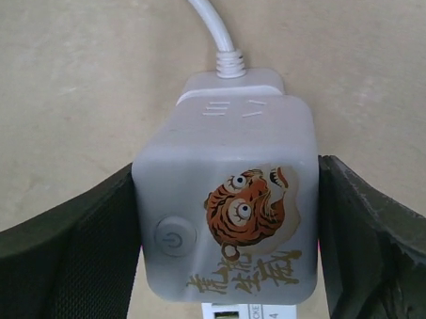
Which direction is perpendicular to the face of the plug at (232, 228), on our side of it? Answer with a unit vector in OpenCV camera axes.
[-0.14, 0.30, -0.94]
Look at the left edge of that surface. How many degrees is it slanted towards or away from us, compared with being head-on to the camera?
Away by 6 degrees
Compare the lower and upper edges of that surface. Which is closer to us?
Upper
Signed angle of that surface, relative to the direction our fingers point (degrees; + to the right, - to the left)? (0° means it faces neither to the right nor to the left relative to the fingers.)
-3
